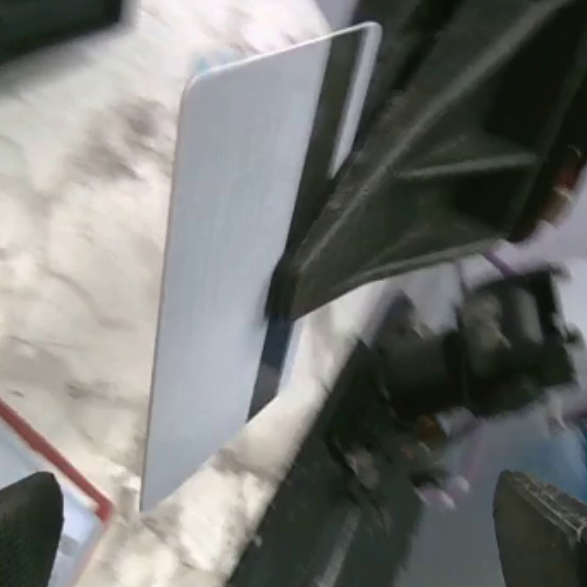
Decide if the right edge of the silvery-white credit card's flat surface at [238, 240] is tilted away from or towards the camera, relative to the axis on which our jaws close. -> away
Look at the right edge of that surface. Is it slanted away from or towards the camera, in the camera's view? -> away
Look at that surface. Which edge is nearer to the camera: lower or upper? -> upper
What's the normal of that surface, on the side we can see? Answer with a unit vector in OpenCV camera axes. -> x=0.83, y=0.41, z=-0.36
